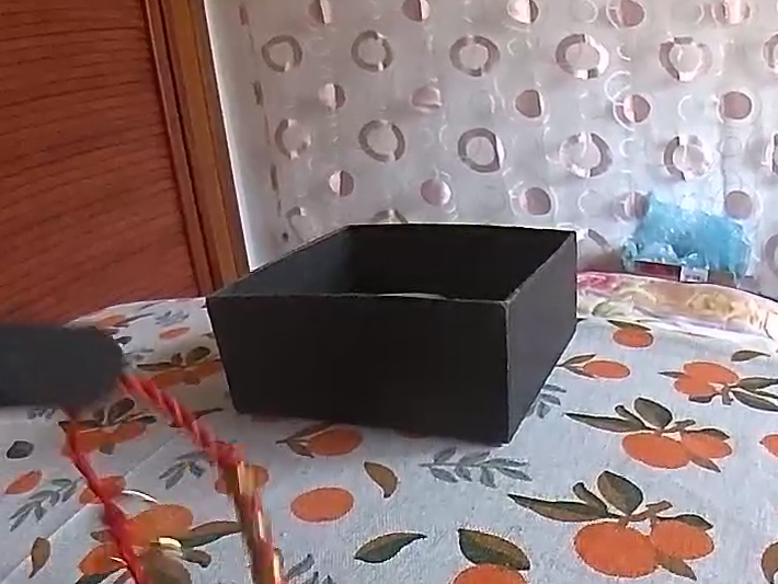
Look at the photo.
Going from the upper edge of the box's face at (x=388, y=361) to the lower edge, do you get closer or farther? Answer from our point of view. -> Farther
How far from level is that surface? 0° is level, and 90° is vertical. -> 89 degrees
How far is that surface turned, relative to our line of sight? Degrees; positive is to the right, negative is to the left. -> -27
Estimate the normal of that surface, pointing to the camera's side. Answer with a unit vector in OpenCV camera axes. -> x=-0.41, y=0.32, z=-0.85
